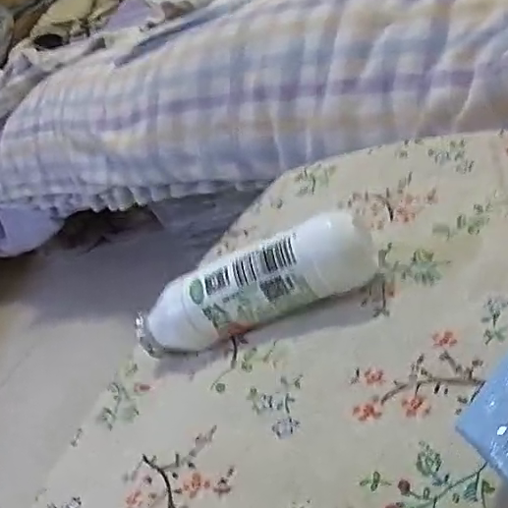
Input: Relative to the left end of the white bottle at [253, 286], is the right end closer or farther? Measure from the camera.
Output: Closer
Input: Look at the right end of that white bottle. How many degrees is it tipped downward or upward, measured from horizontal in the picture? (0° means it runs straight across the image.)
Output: Upward by 23 deg
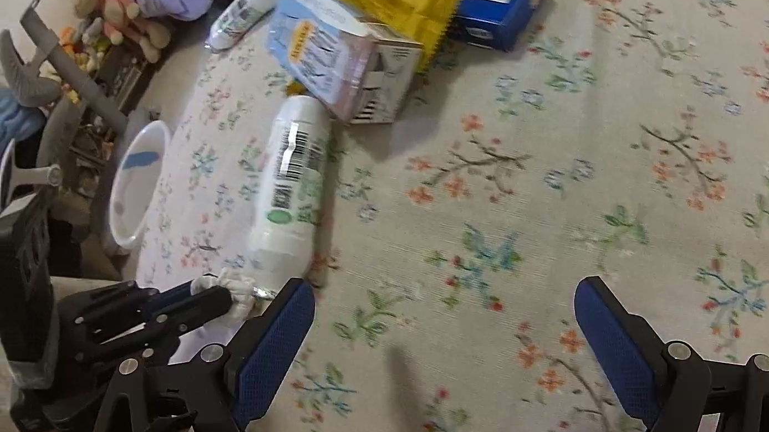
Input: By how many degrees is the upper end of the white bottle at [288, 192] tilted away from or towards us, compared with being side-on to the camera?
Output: Away from us by 14 deg
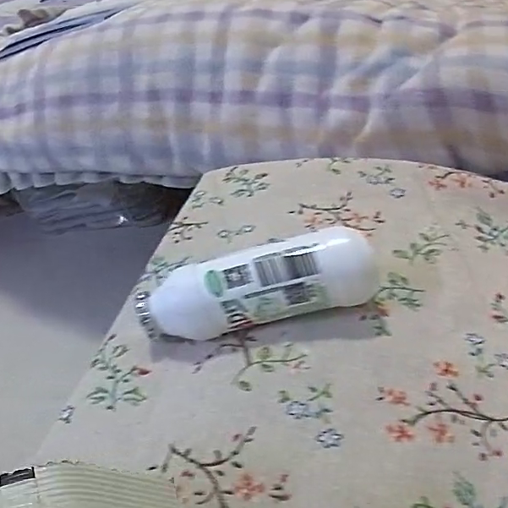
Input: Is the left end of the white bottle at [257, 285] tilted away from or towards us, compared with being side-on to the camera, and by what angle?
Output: Away from us by 3 deg
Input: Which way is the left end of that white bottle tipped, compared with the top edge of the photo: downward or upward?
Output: Downward
